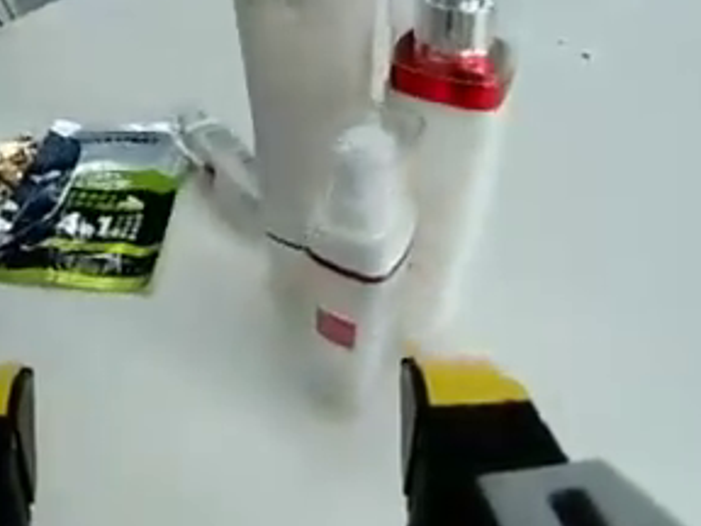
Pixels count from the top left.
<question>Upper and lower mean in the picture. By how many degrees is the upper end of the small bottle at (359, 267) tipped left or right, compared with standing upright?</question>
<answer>left by 1 degree</answer>
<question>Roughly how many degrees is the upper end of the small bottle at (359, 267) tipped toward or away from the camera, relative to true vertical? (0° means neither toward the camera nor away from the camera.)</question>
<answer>away by 7 degrees</answer>
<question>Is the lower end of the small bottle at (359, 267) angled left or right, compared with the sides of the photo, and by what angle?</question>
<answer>left by 4 degrees</answer>
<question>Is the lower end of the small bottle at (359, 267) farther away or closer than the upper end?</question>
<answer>farther away</answer>
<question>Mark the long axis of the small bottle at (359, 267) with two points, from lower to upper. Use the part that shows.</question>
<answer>(344, 408) and (365, 125)</answer>
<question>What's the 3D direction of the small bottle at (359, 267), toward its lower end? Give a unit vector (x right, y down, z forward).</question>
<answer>x=-0.04, y=0.76, z=0.64</answer>
